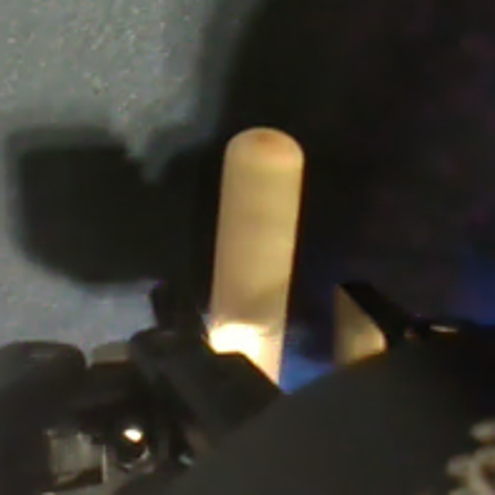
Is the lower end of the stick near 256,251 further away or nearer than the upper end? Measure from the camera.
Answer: further away
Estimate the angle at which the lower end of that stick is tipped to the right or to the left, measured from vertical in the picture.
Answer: left by 5 degrees
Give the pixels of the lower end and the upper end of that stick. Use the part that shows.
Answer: 244,376 and 267,130
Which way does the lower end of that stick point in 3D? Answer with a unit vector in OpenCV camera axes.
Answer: [-0.09, 0.86, 0.50]
